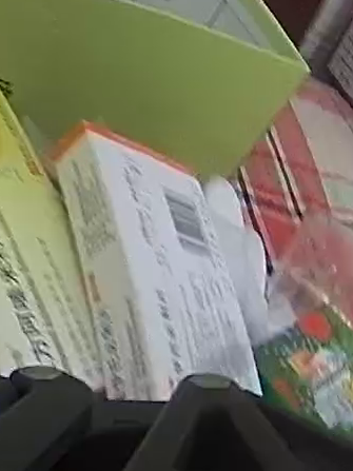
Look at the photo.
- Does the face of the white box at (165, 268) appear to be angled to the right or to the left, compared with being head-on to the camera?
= to the right
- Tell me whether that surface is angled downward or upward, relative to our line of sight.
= upward
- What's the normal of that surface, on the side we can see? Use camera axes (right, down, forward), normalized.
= x=0.72, y=-0.53, z=-0.44
